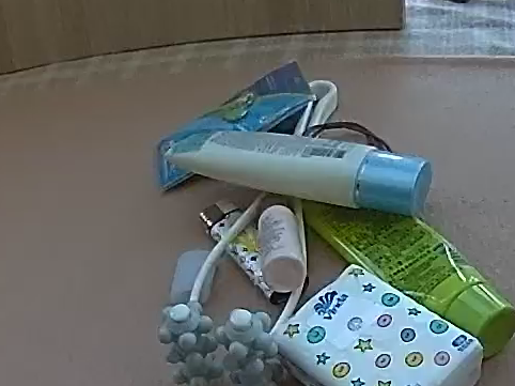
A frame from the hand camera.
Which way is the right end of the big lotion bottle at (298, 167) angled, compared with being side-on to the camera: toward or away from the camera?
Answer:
Toward the camera
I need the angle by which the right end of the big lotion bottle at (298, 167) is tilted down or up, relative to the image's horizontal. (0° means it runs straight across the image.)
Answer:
10° down
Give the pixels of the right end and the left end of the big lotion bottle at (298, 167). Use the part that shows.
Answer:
(428, 192) and (168, 146)
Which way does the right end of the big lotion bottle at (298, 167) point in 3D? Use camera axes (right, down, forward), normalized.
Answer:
[0.88, 0.17, -0.44]
